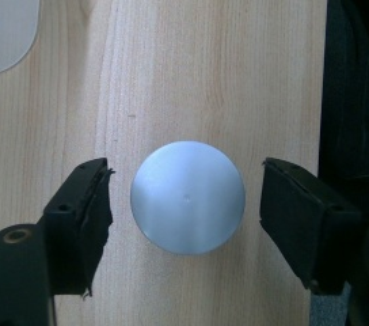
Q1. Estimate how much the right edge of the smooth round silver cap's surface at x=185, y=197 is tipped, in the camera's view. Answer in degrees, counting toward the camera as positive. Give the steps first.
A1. Normal (right, down, forward): (0.02, -0.05, -1.00)
Result: -1

